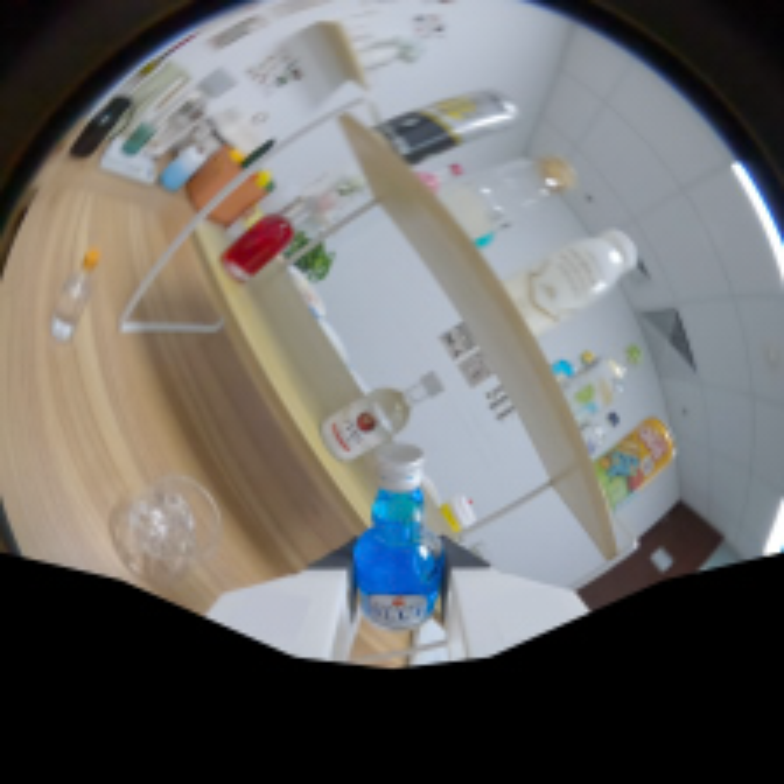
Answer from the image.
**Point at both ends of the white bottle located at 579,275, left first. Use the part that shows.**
522,310 and 632,242

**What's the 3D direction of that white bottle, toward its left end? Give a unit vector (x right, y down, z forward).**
x=-0.84, y=0.53, z=0.11

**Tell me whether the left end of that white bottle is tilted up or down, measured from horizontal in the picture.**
down

